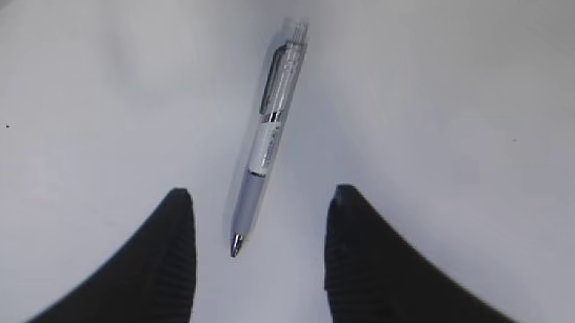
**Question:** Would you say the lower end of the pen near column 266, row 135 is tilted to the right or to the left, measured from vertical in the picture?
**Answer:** To the left

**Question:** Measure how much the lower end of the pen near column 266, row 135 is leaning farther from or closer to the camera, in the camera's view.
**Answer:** 8° farther from the camera

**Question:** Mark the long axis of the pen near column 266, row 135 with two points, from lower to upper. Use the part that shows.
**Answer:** column 233, row 257 and column 298, row 18

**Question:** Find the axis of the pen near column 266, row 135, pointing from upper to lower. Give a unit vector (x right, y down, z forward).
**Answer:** x=-0.27, y=0.95, z=0.18

